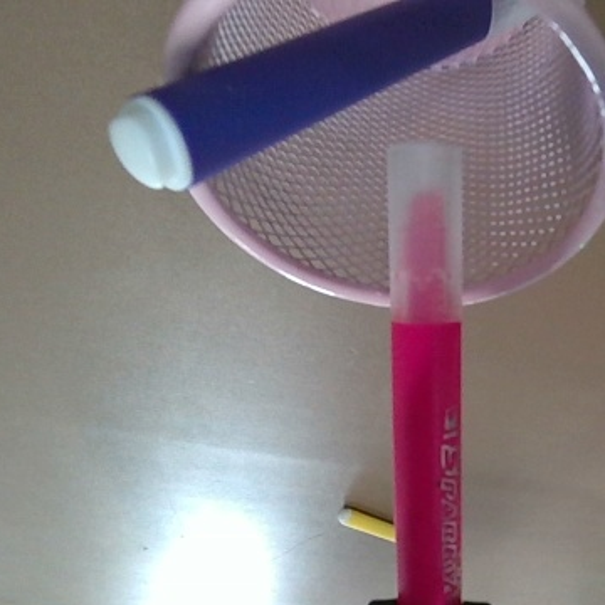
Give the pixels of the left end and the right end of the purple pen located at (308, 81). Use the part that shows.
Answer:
(119, 158) and (493, 7)
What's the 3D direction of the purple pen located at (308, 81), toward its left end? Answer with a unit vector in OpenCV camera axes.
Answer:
[-0.71, 0.50, -0.51]
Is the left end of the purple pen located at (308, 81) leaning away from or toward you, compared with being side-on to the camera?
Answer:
toward
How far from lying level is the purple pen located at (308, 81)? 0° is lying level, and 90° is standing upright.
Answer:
53 deg
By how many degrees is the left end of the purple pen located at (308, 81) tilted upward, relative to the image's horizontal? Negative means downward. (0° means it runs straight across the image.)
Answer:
-22
